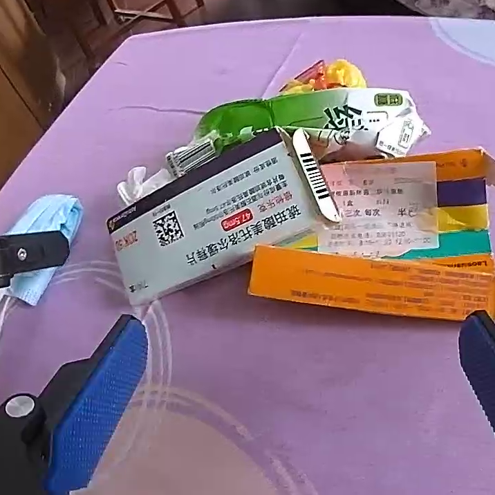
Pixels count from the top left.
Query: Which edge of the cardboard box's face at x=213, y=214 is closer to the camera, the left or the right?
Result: The right edge
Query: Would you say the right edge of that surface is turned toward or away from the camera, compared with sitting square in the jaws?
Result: Toward the camera
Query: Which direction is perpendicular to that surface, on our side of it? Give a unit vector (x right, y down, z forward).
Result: x=-0.39, y=0.05, z=-0.92
